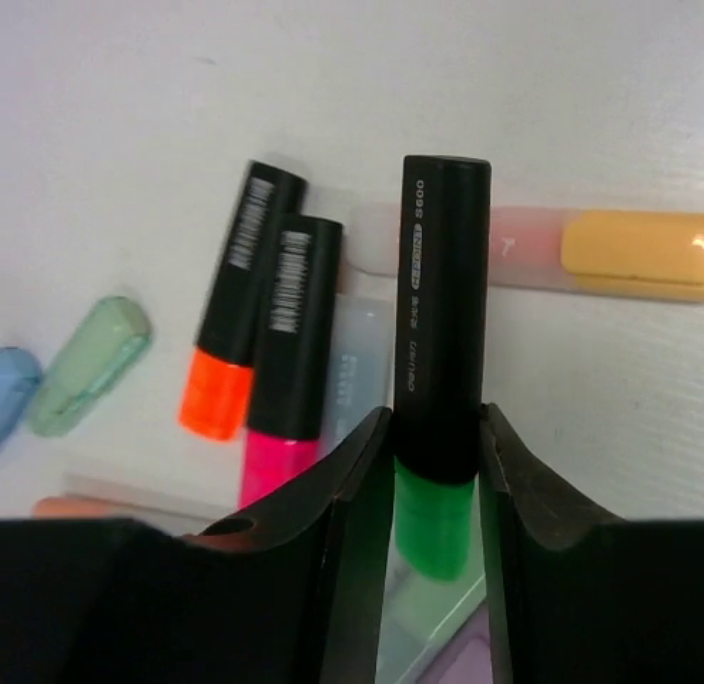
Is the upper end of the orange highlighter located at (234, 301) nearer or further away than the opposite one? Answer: Nearer.
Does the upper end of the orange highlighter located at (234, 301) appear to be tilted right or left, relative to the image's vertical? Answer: Right.
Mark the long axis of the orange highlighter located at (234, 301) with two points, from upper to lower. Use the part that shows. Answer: (265, 165) and (204, 438)
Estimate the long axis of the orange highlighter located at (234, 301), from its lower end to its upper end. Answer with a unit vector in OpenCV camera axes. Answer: (0.25, -0.95, -0.20)
